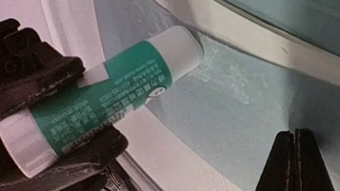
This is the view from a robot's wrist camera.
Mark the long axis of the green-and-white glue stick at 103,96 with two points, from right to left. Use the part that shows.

195,37 and 11,157

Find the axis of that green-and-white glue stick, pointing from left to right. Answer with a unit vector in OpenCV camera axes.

(0.72, -0.55, 0.42)

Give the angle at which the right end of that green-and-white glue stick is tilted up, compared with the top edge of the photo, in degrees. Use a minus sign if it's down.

33

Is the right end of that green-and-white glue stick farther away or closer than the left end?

farther away

